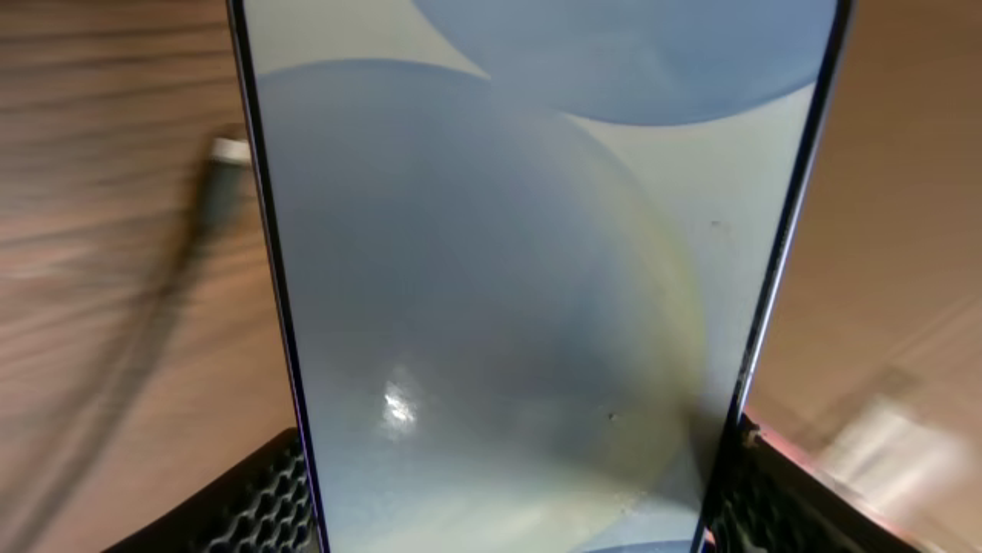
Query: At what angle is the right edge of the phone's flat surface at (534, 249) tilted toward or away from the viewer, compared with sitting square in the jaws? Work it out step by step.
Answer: Normal (right, down, forward): [0.01, 0.37, -0.93]
Line between the fingertips: [1.00, 0.01, 0.00]
Result: Away by 1°.
